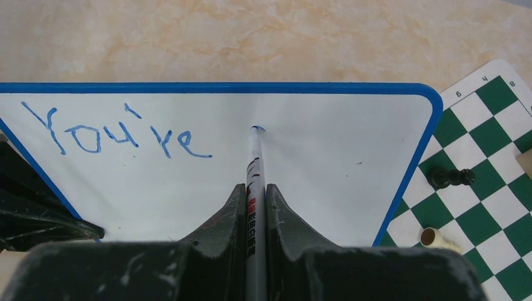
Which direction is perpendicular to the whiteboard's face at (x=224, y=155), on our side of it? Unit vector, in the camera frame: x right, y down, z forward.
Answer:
(-0.05, 0.66, -0.75)
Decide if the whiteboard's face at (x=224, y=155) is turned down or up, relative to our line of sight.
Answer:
down
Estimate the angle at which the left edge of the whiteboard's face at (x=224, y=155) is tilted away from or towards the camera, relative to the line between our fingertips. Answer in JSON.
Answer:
{"direction": "away", "degrees": 3}
